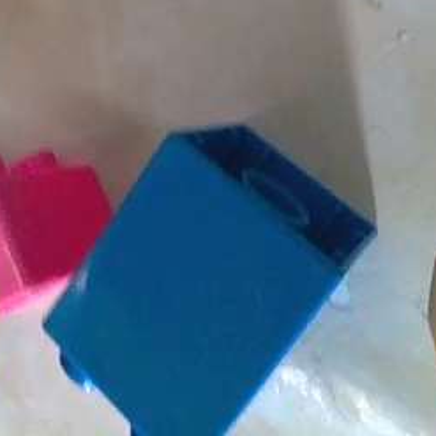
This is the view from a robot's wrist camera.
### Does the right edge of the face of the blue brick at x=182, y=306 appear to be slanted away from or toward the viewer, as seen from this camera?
Toward

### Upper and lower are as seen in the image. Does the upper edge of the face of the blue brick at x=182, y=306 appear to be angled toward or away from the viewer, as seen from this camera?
Toward

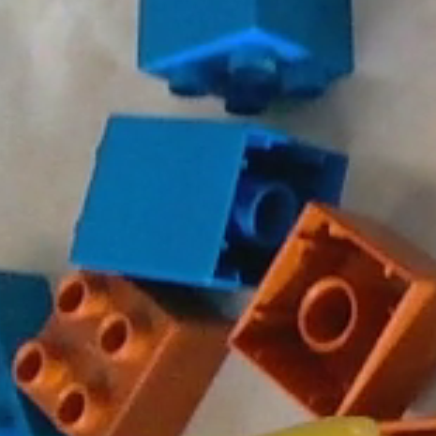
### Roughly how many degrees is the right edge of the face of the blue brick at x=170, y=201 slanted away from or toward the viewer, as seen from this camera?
Toward by 46°

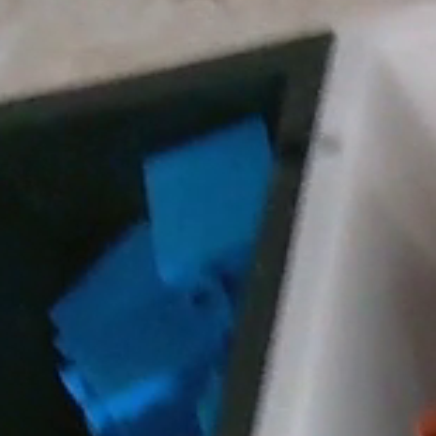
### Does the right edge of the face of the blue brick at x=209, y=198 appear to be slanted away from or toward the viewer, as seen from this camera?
Toward

